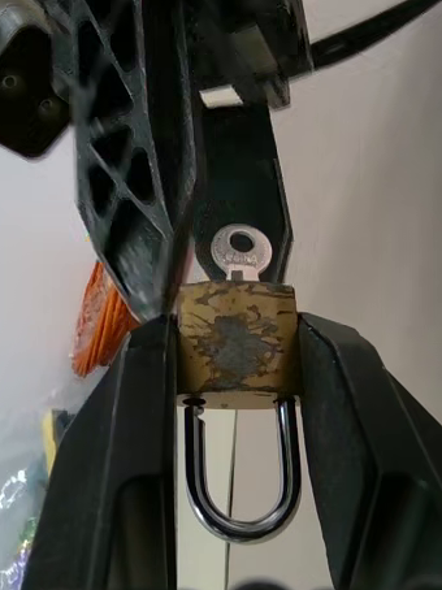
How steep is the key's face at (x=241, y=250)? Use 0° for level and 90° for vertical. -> 69°.
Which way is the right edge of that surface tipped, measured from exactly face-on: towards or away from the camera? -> Away.
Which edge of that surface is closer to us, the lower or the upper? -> Lower.
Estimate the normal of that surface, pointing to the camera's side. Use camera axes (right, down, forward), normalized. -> [0.10, -0.39, -0.92]
